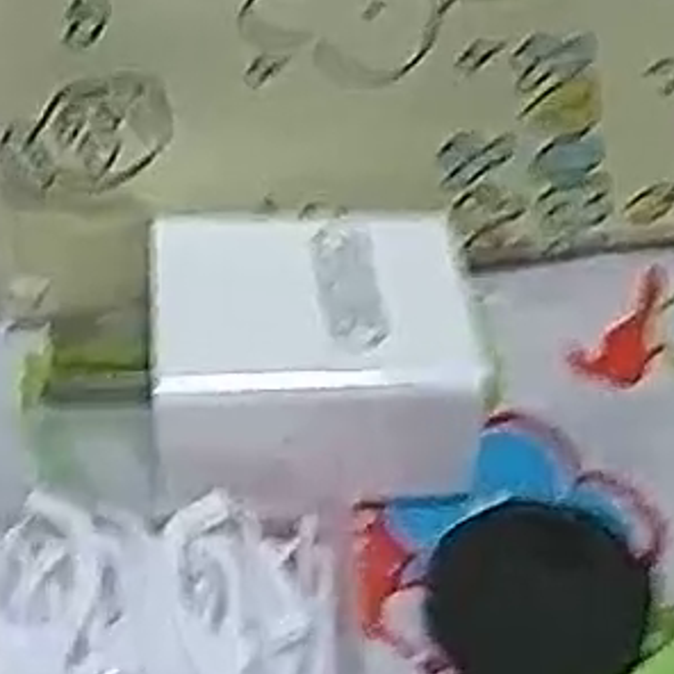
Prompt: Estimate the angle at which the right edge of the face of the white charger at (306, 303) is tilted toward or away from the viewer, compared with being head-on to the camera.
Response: Away by 5 degrees

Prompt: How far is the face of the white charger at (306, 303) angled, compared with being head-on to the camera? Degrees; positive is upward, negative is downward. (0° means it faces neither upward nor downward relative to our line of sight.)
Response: 48

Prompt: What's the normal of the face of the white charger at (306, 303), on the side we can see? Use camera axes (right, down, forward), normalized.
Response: [0.07, -0.73, -0.68]

